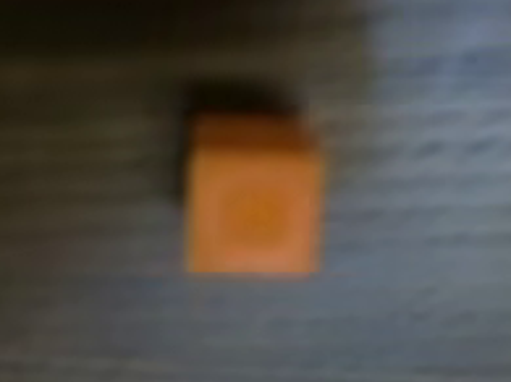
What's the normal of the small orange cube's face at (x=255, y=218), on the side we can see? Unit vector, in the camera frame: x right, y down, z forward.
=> x=0.02, y=0.26, z=-0.96
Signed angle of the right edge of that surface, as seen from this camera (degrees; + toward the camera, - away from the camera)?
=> -1
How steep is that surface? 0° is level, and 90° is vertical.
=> 5°
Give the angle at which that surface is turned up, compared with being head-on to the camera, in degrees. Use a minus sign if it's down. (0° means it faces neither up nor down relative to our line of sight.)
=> -17
